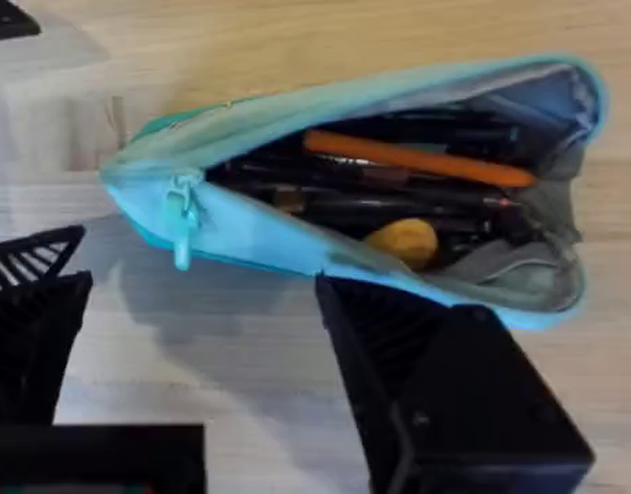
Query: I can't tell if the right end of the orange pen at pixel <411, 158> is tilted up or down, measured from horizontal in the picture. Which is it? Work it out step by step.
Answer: Ends: right <535, 182>; left <304, 138>
Result: Down.
